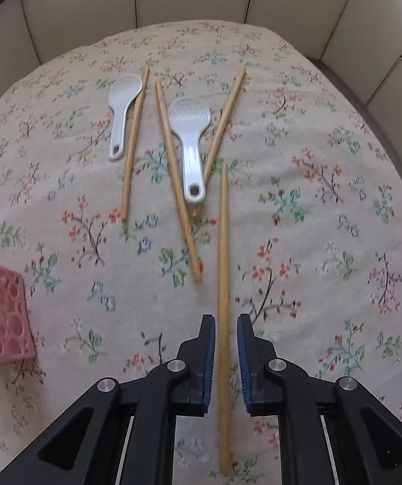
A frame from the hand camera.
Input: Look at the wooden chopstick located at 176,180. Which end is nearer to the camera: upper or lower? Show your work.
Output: Ends: lower 199,282; upper 157,79
Axis, upper to lower (right, down, forward): (0.23, 0.92, -0.32)
Result: Lower
